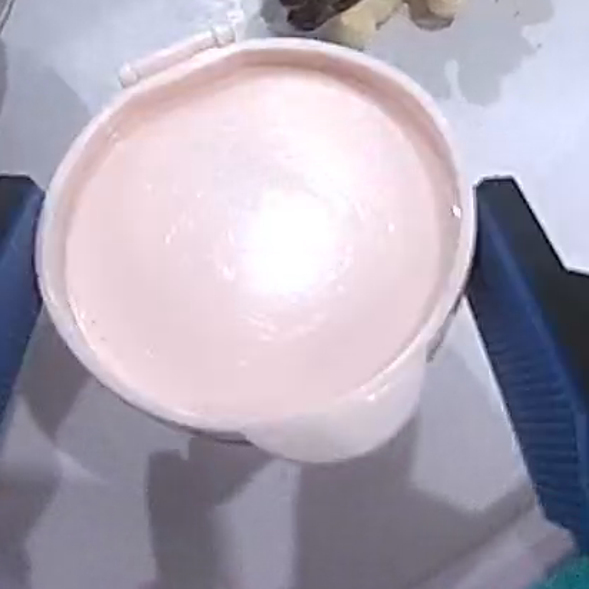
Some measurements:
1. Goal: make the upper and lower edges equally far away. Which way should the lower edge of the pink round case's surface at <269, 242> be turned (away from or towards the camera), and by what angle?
turn it away from the camera by 24°
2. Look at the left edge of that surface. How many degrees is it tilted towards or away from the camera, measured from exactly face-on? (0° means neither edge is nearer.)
away by 5°
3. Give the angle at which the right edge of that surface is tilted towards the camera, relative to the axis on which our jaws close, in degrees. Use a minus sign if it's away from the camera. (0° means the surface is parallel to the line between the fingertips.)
6
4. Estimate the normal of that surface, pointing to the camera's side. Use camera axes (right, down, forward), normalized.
[-0.06, -0.36, -0.93]
